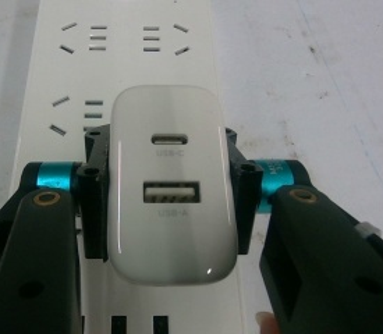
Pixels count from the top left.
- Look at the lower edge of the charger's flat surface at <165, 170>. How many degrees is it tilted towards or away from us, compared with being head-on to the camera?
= Towards us by 15 deg.
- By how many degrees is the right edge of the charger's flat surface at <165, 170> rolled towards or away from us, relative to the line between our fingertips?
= Towards us by 3 deg.
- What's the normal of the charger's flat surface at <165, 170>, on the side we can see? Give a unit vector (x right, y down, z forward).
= x=0.14, y=-0.27, z=-0.95
